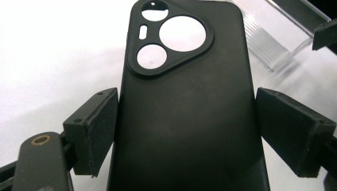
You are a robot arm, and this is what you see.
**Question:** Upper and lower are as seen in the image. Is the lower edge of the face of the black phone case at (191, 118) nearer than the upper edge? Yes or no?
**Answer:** Yes.

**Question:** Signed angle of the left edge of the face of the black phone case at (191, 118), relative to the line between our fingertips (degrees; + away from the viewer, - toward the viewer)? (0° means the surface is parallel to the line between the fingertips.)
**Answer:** 2

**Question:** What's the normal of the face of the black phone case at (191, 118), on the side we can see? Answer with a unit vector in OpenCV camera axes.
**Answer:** [-0.03, -0.33, -0.95]

